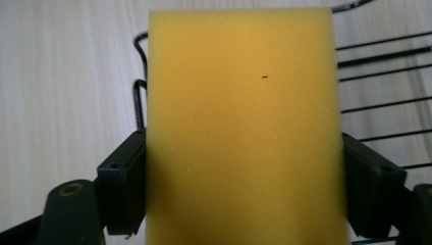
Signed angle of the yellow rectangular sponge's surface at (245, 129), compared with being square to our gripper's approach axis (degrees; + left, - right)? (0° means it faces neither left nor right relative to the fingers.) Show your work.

Normal (right, down, forward): (-0.03, -0.04, -1.00)
Fingers: (-0.01, -0.31, 0.95)
Result: 2

